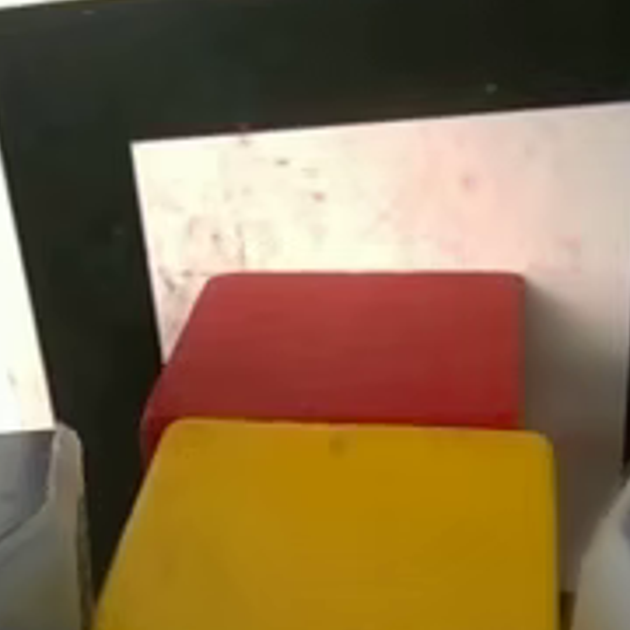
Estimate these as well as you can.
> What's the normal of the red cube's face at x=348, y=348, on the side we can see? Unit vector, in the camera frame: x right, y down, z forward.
[-0.03, -0.90, -0.43]
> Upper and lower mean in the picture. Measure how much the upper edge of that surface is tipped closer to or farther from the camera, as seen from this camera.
farther by 63 degrees
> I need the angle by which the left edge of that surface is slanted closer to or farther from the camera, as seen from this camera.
farther by 2 degrees
